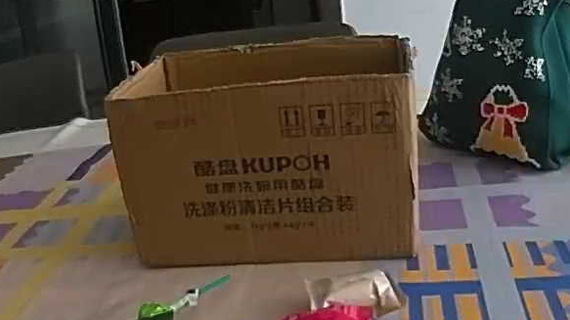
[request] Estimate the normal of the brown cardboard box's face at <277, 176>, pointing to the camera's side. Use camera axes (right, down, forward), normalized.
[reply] (-0.15, 0.40, -0.90)
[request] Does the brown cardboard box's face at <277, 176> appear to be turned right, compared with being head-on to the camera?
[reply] no
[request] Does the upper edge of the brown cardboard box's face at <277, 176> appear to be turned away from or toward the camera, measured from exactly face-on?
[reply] toward
